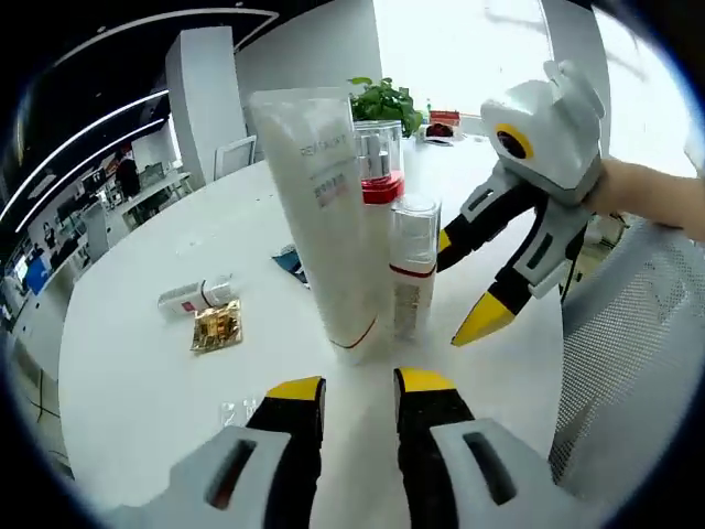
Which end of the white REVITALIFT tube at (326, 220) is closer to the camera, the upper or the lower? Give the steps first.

Ends: upper (295, 81); lower (363, 360)
Axis, lower to upper (right, down, forward): (-0.17, -0.79, -0.59)
Result: the upper end

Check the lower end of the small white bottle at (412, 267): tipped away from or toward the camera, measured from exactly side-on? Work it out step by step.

Ends: lower (406, 339); upper (415, 194)
Axis, upper to lower (right, down, forward): (0.11, 0.81, 0.58)
Result: away from the camera

